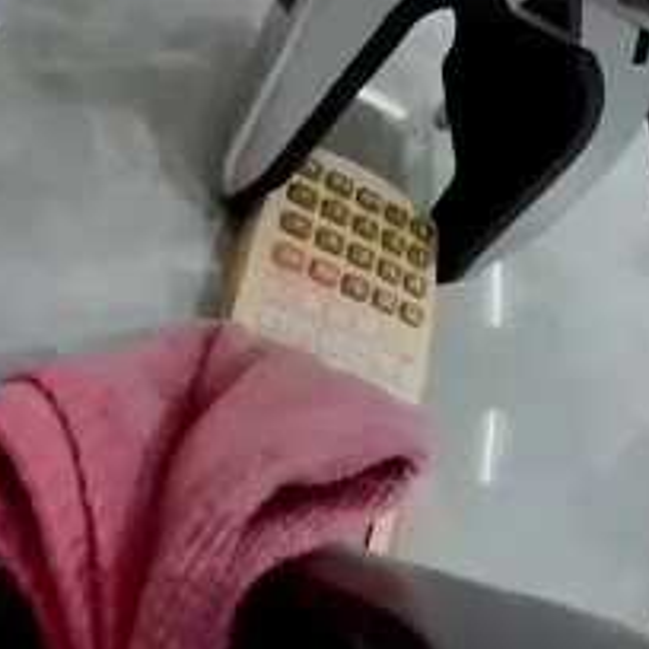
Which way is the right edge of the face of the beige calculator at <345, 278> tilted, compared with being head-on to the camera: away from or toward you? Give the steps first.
Normal (right, down, forward): (0.59, -0.14, -0.79)
Result: away from me

